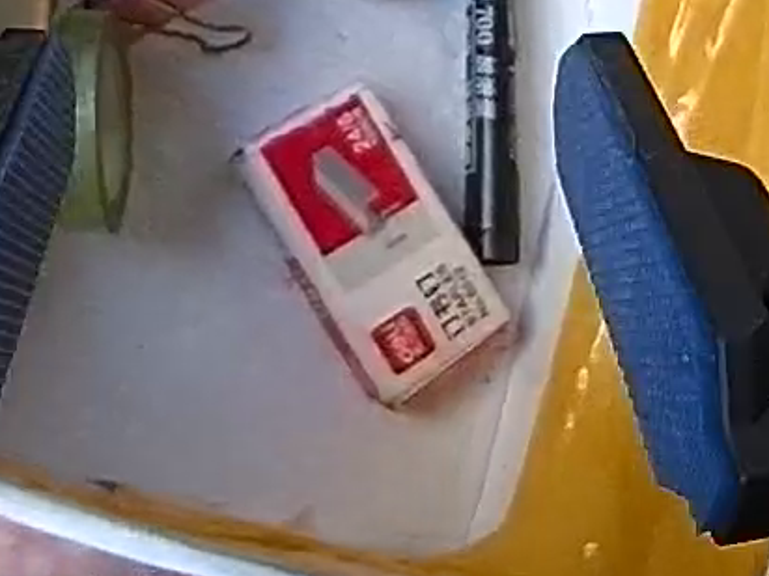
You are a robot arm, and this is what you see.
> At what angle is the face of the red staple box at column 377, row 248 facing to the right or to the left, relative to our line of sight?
22 degrees right
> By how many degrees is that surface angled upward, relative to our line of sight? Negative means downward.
7
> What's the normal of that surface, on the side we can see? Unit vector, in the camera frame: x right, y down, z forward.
(0.38, -0.07, -0.92)
